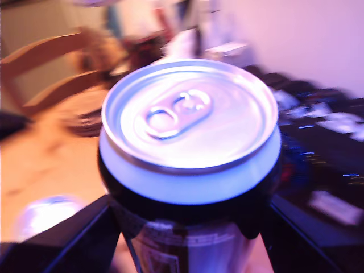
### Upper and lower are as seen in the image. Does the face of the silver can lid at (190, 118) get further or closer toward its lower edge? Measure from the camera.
Closer.

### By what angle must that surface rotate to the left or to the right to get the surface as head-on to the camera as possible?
Turn it 2 deg to the right.

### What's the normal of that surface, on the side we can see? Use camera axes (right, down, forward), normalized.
x=-0.05, y=-0.67, z=-0.74

